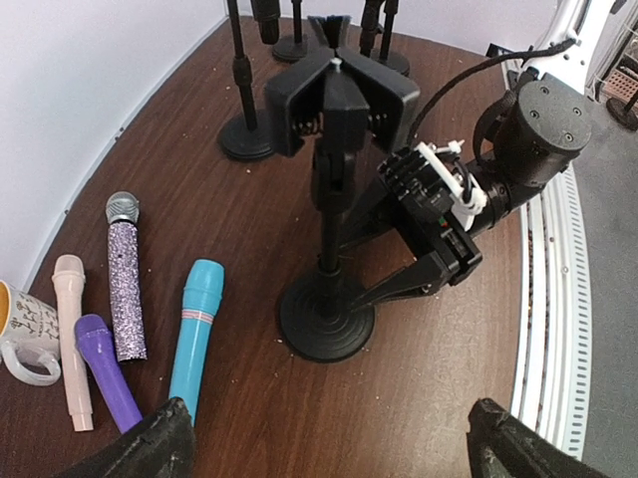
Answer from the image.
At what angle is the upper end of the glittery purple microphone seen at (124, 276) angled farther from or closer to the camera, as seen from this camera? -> 26 degrees farther from the camera
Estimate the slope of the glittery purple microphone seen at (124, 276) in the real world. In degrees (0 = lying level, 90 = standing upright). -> 2 degrees
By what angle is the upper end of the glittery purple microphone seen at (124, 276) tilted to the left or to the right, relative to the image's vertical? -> 2 degrees to the left
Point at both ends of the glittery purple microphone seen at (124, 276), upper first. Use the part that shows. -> (124, 191) and (131, 360)
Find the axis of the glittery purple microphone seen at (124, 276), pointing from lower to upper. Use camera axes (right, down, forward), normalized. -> (-0.27, -0.87, 0.42)
